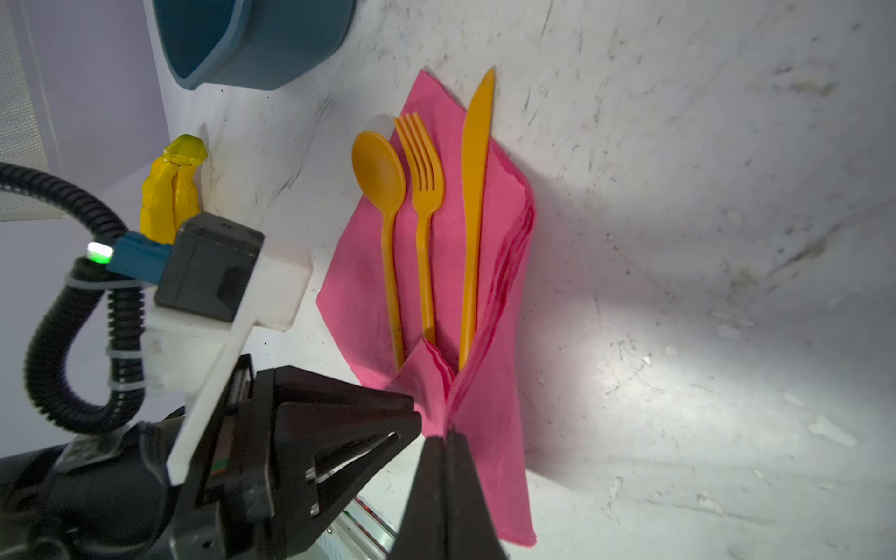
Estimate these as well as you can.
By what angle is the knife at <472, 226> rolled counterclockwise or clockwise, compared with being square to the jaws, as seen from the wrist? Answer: clockwise by 1°
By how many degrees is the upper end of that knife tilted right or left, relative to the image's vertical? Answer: right by 2°
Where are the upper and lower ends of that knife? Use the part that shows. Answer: <477, 66> and <467, 368>
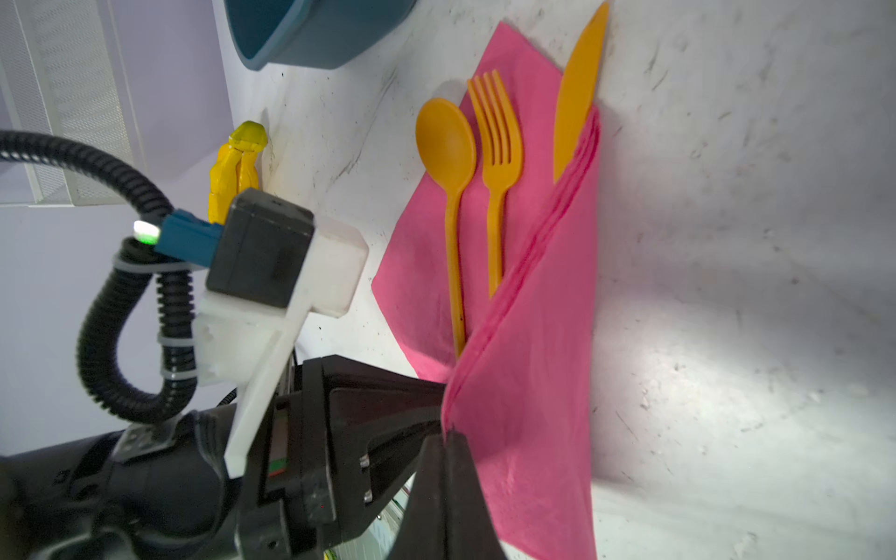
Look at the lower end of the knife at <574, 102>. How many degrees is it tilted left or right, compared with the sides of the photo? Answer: left by 14°
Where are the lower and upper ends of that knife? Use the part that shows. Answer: <554, 183> and <599, 1>
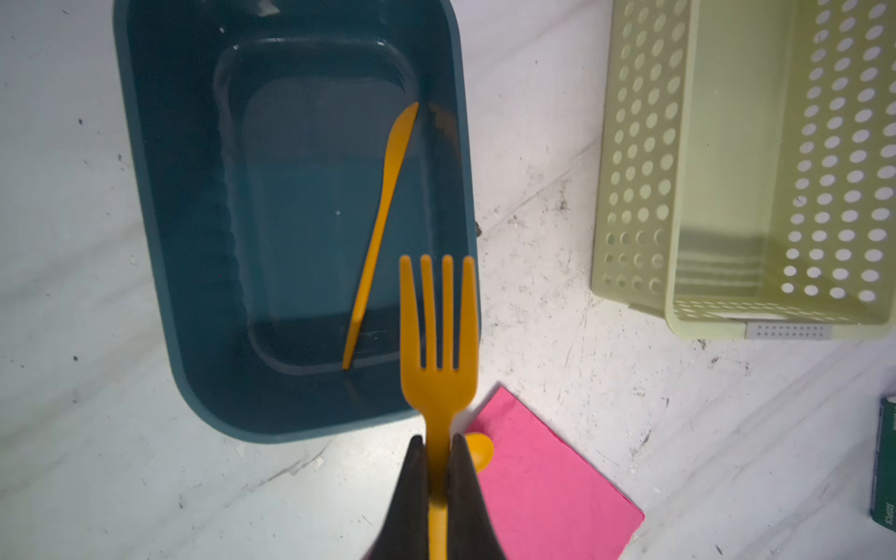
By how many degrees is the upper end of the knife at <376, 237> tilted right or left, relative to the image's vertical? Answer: right by 13°
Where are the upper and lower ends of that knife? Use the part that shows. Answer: <409, 99> and <345, 370>
